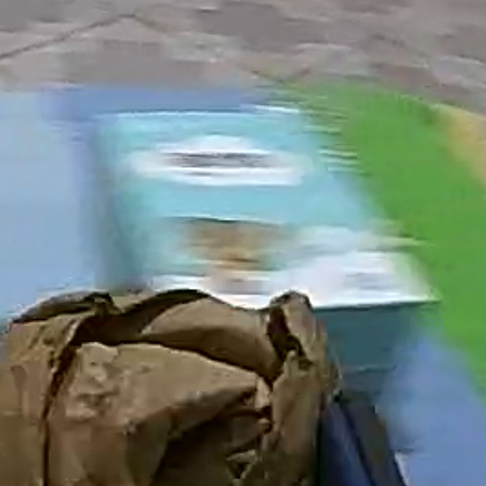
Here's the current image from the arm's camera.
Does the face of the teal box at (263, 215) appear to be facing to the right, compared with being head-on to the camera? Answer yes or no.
yes
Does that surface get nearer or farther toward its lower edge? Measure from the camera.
nearer
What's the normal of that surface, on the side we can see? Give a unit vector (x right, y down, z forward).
(0.15, -0.82, -0.55)
